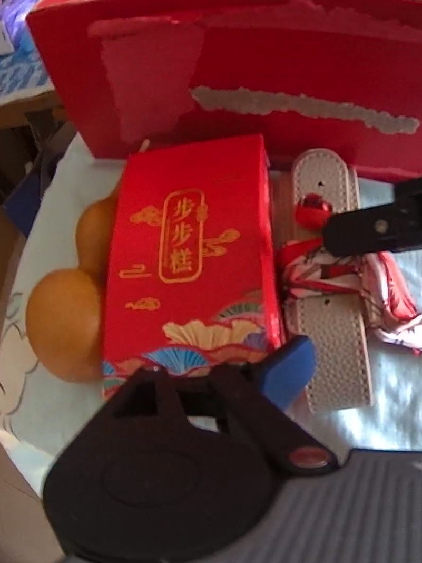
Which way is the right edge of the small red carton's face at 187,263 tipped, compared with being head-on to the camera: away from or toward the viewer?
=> Toward.
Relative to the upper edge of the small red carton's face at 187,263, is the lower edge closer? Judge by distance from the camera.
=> Yep.
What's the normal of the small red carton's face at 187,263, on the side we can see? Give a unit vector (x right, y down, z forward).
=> x=-0.26, y=-0.36, z=-0.90
